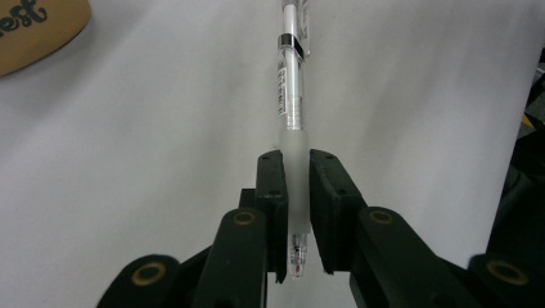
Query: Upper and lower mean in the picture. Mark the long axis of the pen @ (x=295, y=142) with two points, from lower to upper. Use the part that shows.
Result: (x=301, y=279) and (x=289, y=0)
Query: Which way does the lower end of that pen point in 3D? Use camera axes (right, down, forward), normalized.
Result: (0.02, 0.97, -0.22)
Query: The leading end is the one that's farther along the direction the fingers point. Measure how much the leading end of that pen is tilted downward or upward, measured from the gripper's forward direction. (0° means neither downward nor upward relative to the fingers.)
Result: Upward by 60°
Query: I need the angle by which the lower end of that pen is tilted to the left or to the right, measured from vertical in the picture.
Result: To the right by 3°
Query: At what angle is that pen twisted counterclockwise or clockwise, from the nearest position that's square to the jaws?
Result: Counterclockwise by 2°
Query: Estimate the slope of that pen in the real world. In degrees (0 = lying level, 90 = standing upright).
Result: 1°
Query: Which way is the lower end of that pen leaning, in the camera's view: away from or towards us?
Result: Towards us
